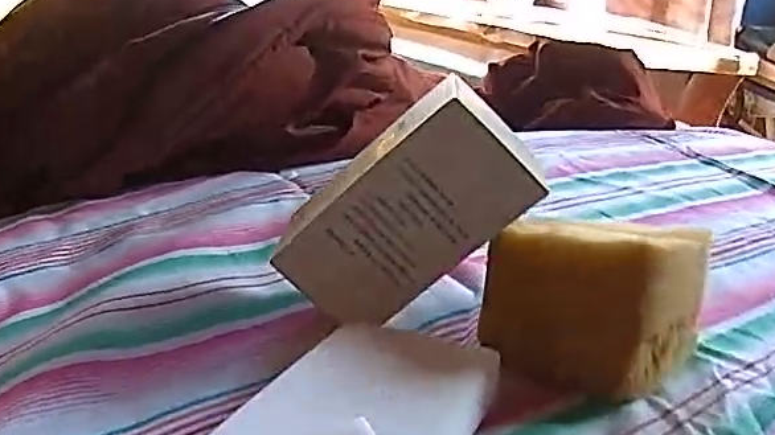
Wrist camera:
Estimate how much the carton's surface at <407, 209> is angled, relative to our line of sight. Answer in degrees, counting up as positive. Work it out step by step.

Normal (right, down, forward): (-0.06, 0.32, -0.95)
Result: -18

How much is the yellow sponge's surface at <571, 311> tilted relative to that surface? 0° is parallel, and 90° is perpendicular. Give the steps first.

Normal (right, down, forward): (-0.61, 0.11, -0.79)
Other normal: (-0.06, 0.32, -0.95)
Result: 35 degrees

